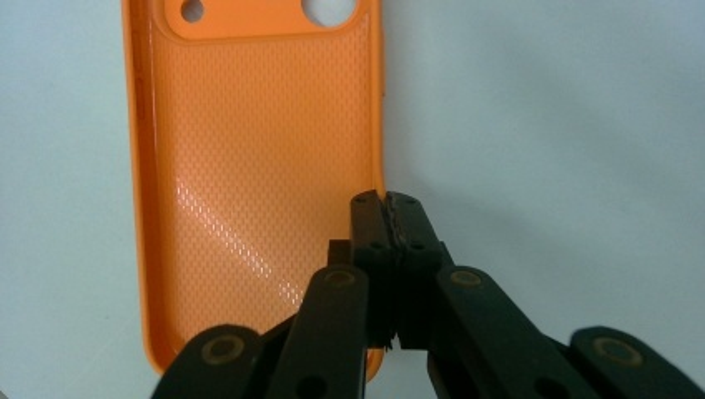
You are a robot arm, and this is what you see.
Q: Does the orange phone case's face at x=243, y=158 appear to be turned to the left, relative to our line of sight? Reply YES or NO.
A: YES
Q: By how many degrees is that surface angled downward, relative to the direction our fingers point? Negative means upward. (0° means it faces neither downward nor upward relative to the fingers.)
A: -9
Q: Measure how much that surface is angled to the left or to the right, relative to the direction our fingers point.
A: left by 6°
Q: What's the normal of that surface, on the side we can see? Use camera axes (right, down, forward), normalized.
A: (-0.09, 0.15, -0.98)
